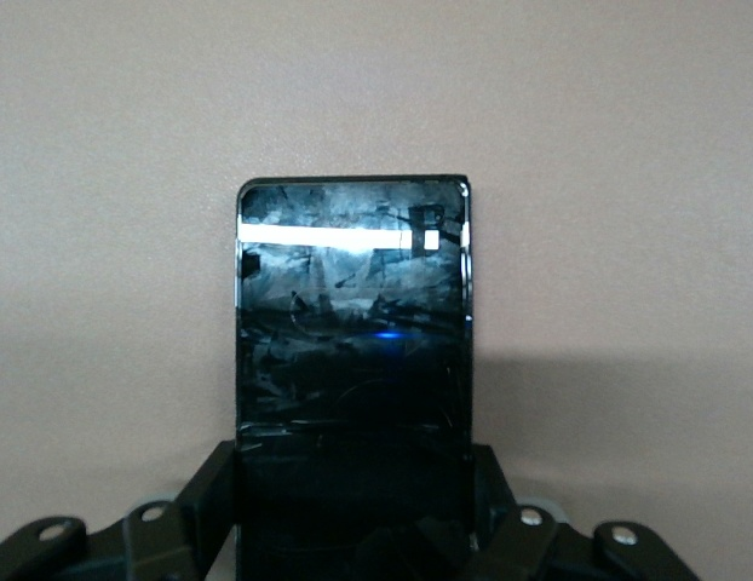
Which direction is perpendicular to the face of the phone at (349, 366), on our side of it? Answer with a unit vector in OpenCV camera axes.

[-0.05, -0.03, -1.00]

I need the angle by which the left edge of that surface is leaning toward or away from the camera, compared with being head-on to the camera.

Away by 6°

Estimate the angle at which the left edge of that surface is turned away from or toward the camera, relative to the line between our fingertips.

Away by 2°

